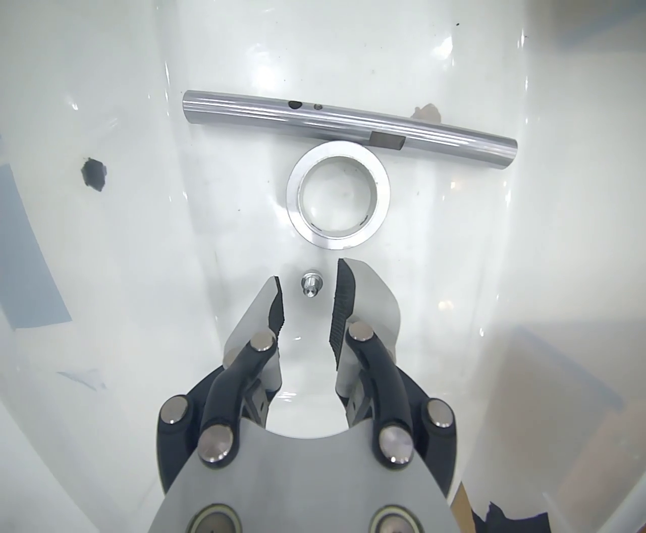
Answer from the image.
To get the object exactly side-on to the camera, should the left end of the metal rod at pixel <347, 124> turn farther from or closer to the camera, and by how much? Turn it 5° farther from the camera
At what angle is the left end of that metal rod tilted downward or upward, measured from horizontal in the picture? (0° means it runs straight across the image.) 9° upward
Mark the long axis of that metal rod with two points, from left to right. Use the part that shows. <182, 102> and <515, 155>
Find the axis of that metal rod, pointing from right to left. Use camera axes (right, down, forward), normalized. (-0.99, -0.13, -0.05)
